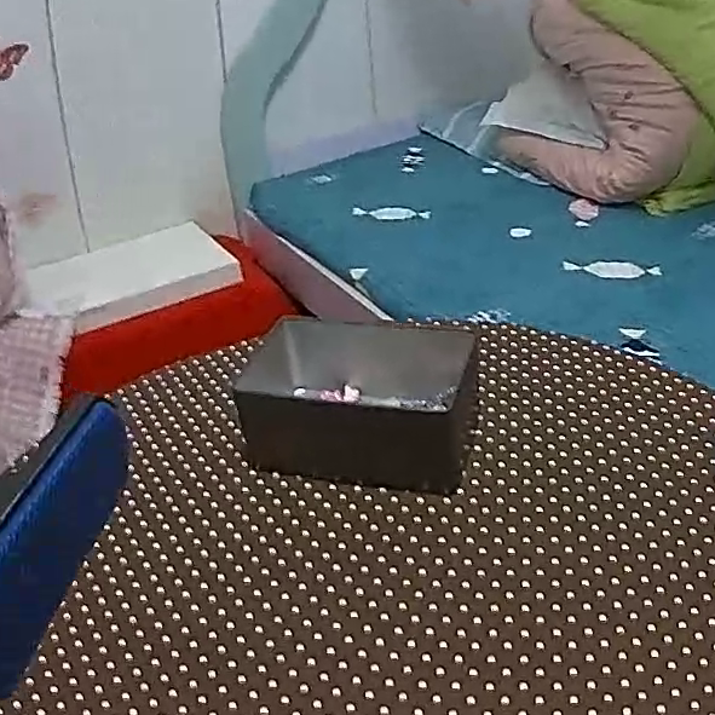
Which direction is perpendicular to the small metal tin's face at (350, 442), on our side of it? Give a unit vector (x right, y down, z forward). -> (-0.30, 0.53, -0.79)
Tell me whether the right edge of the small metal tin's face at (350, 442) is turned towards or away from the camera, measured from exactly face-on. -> Towards.
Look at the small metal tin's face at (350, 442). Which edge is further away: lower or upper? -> Lower.
